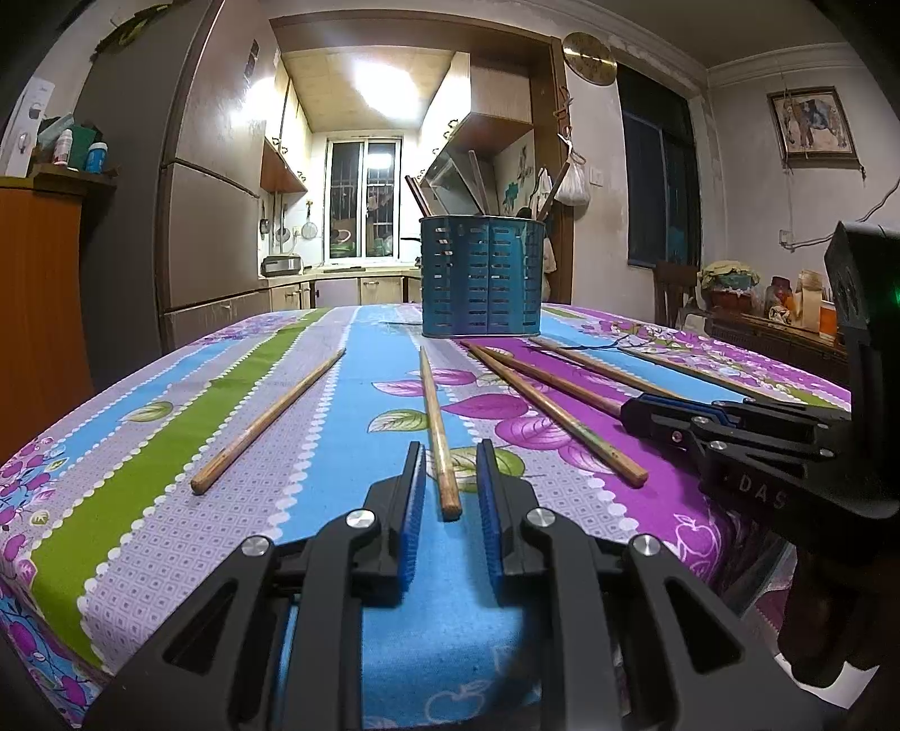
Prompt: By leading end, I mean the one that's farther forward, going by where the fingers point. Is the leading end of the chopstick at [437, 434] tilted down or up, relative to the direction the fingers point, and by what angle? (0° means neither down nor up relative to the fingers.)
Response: 1° up

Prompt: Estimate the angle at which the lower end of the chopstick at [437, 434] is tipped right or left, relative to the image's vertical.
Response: 11° right

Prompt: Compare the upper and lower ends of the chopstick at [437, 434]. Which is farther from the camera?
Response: upper

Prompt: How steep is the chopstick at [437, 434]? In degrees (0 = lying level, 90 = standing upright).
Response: 1°

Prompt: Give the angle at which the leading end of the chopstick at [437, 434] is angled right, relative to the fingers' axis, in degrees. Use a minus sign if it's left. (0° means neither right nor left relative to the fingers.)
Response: -6

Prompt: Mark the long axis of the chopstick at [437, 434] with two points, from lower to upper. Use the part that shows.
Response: [454, 521] and [421, 346]

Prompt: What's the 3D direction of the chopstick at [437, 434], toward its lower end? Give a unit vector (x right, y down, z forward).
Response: x=0.12, y=0.27, z=-0.96

